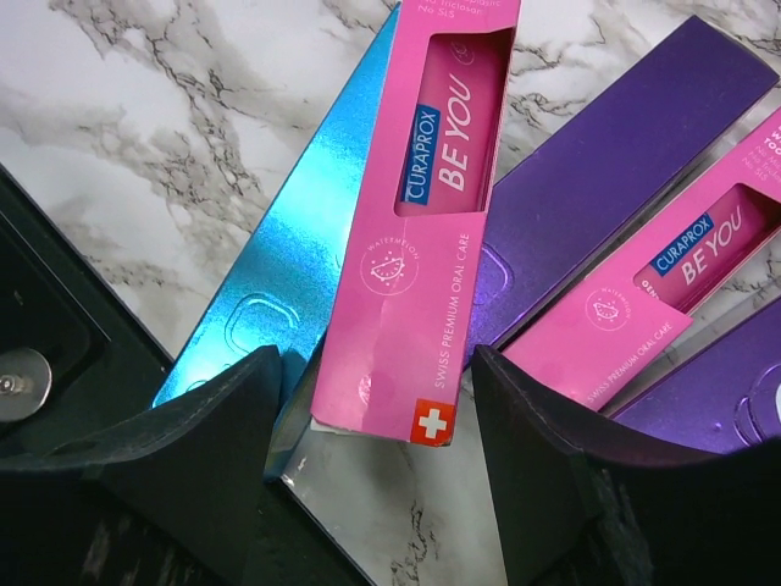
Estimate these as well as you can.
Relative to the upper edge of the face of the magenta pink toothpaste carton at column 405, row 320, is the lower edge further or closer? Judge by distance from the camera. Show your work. Normal (right, down, forward): (-0.02, -0.23, -0.97)
Result: Closer.
